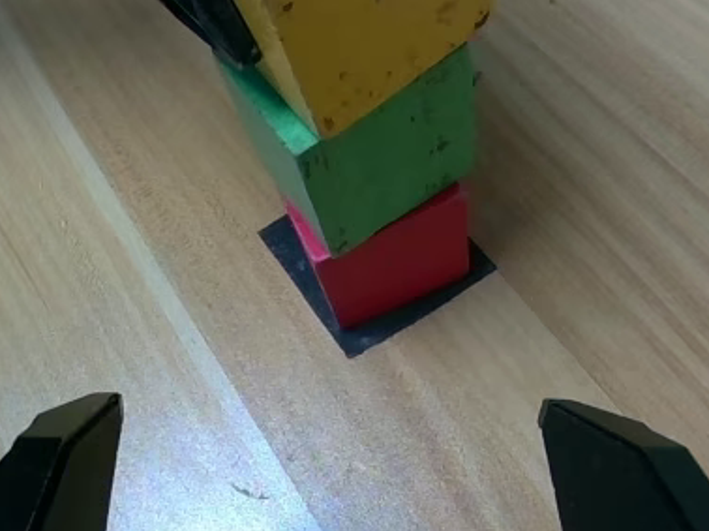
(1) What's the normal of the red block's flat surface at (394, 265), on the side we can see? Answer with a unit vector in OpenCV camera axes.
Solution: [0.38, 0.74, -0.56]
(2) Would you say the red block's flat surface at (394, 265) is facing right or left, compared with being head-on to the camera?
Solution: right
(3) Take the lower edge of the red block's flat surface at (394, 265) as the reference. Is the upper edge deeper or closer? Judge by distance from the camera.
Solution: closer
